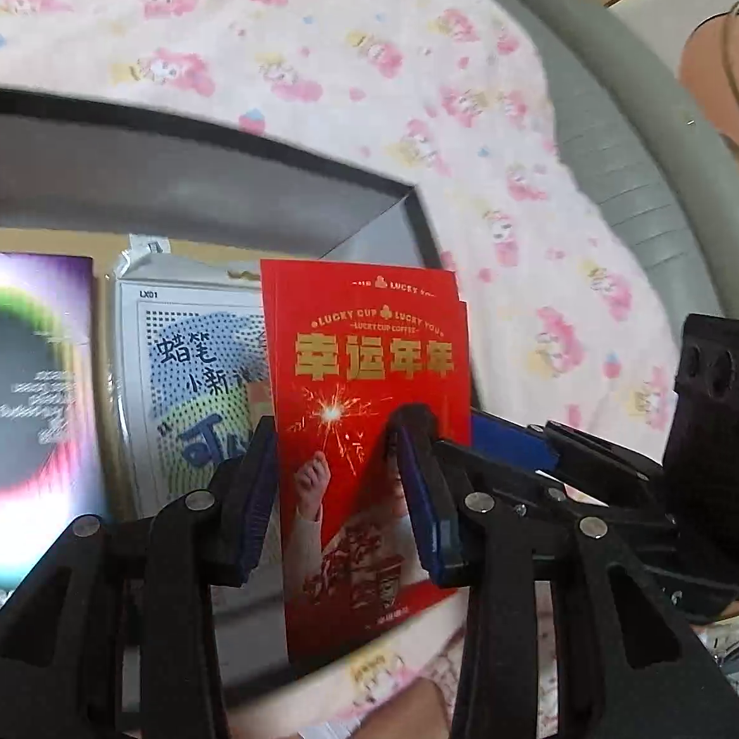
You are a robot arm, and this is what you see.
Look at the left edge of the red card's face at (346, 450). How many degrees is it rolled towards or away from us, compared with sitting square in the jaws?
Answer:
16 deg towards
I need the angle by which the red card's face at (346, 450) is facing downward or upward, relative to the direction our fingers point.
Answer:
30 deg up
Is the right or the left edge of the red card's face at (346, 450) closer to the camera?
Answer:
Left
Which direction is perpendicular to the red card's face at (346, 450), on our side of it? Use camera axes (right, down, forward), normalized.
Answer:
[0.37, -0.15, -0.92]
